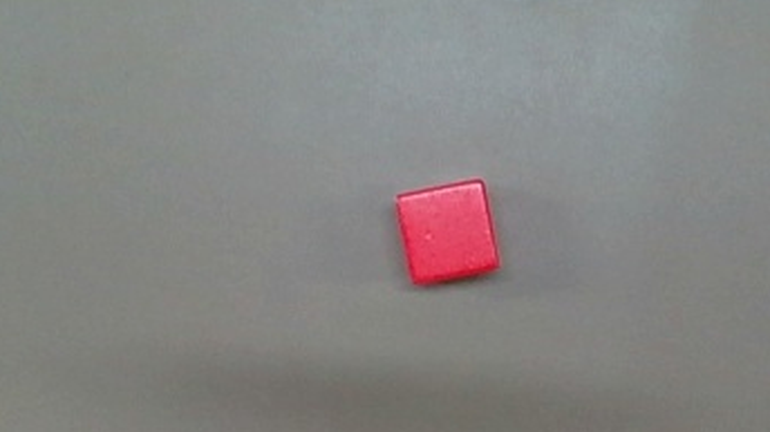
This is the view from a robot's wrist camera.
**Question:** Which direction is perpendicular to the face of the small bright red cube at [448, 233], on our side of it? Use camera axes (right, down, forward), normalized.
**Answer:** x=-0.08, y=0.03, z=-1.00

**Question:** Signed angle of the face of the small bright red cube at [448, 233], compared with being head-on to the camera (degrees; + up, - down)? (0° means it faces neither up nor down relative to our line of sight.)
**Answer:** -3

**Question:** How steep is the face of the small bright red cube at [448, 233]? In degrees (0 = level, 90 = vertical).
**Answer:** 0 degrees.

